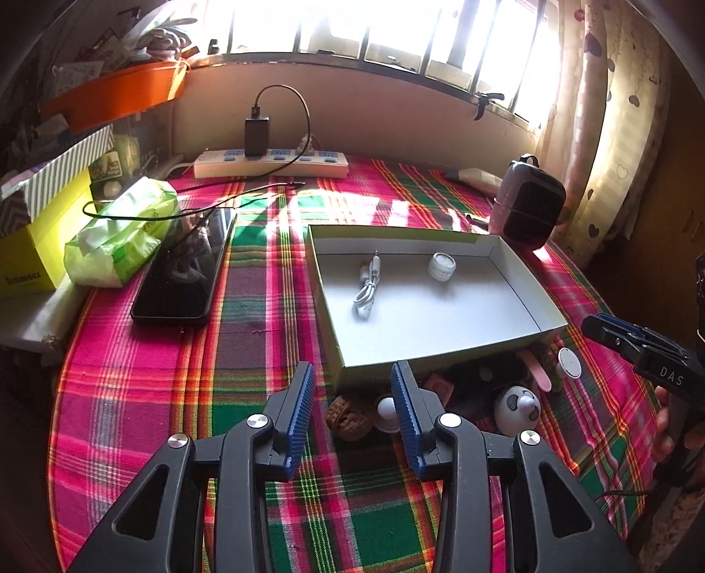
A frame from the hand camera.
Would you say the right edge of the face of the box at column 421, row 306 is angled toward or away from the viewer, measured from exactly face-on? away from the viewer
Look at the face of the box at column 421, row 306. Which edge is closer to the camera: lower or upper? the lower edge
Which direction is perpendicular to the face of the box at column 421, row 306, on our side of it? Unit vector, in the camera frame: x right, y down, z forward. [0.18, -0.70, -0.69]
